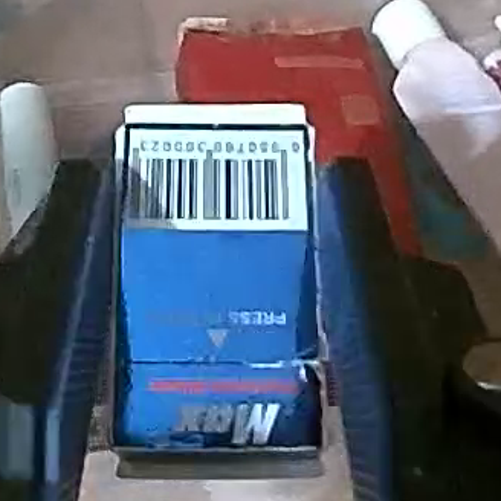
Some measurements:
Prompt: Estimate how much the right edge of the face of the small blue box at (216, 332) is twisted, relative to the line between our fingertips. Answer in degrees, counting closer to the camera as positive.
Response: 1

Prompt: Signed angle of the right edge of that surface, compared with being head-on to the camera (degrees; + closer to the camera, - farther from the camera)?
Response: 0

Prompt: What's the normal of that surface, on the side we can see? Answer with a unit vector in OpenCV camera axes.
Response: x=0.03, y=-0.01, z=-1.00

